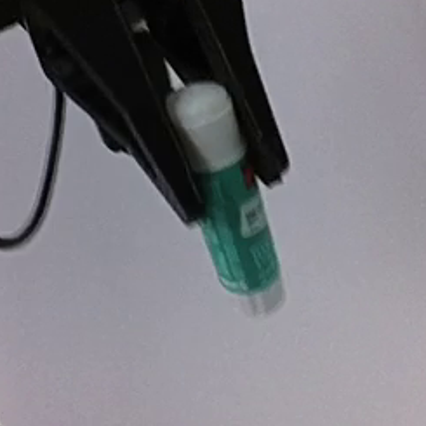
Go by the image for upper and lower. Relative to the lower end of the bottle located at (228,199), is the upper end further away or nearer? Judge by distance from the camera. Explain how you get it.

Ends: upper (197,82); lower (261,315)
Axis, lower to upper (right, down, forward): (-0.26, -0.89, -0.38)
Result: nearer

